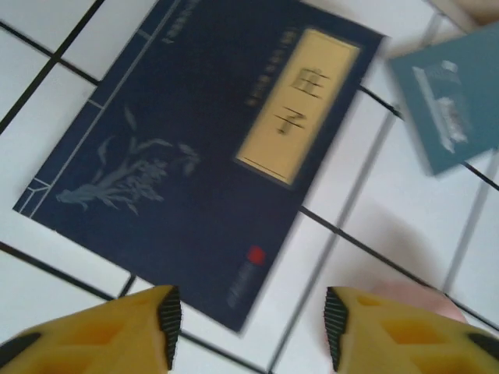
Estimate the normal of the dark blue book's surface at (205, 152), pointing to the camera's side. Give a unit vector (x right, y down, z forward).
(0.05, -0.19, -0.98)
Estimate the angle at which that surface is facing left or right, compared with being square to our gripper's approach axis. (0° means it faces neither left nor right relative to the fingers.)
4° right
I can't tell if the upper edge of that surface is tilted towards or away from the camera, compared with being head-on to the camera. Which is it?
away
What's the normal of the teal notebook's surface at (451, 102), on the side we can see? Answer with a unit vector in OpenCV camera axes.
(0.24, -0.06, -0.97)
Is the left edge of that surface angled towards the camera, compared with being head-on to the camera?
yep
